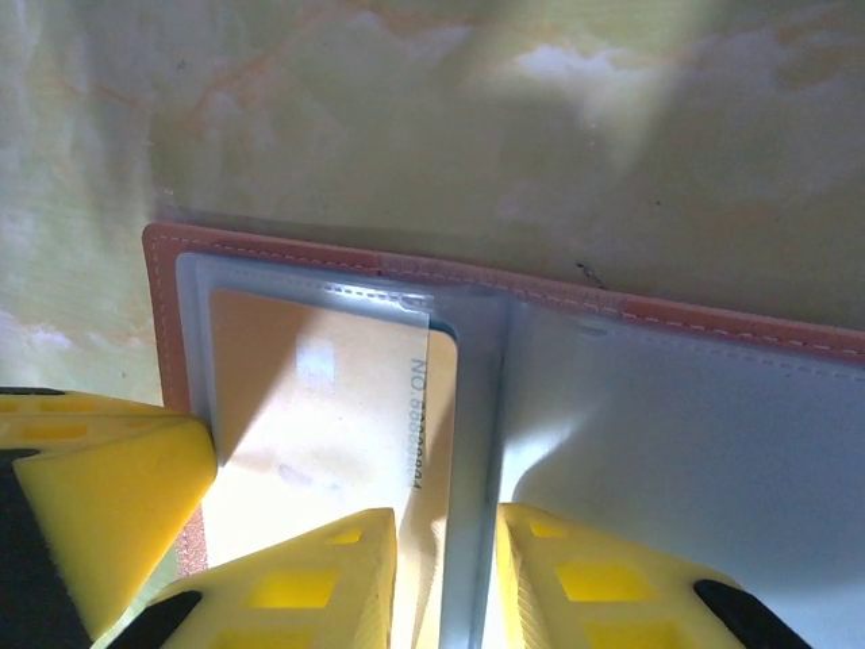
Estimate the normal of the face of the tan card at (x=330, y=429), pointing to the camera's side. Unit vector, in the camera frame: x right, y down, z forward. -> (-0.41, 0.30, -0.86)
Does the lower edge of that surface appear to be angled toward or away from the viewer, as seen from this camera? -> away from the viewer
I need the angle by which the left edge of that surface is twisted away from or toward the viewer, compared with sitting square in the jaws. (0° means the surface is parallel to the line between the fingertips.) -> 24° away from the viewer
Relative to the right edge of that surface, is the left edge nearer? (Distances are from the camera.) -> no
